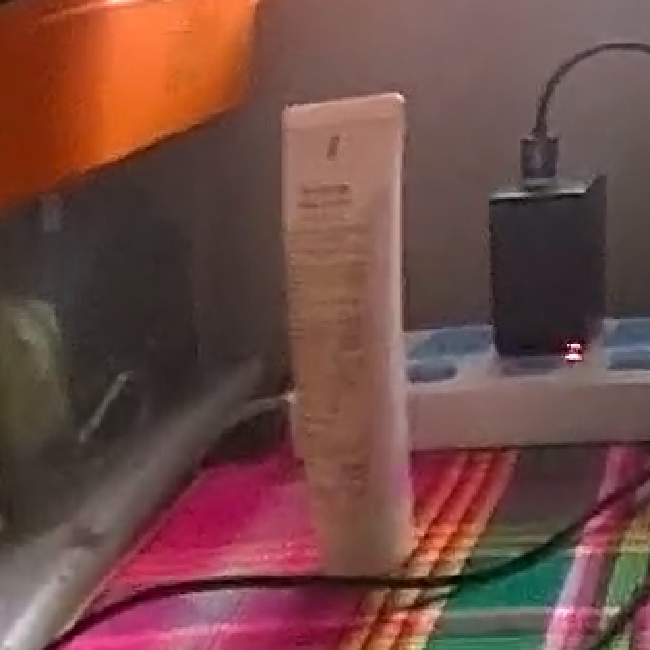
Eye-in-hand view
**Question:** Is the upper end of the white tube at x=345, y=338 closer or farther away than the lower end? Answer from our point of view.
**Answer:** Closer.

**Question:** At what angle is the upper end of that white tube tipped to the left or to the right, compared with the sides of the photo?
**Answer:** 4 degrees to the left.

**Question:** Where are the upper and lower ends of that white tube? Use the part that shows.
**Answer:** x=338, y=96 and x=374, y=580

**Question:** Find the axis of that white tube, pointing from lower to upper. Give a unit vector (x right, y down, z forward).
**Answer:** (-0.15, -0.97, -0.16)

